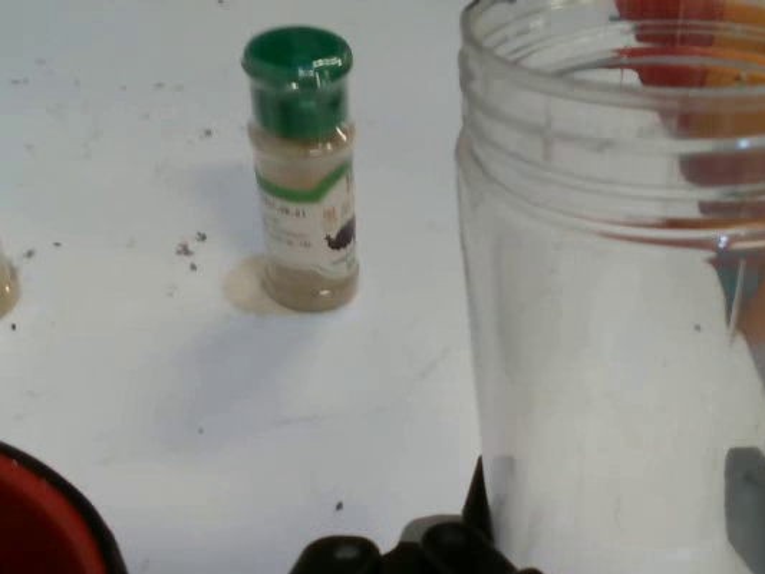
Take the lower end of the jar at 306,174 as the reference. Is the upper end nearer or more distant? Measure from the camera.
Nearer.
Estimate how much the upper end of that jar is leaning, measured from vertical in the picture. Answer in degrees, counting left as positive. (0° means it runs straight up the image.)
4
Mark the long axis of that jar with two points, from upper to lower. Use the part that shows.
296,27 and 315,310
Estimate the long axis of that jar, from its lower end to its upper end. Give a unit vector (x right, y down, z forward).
[0.01, -0.77, -0.64]
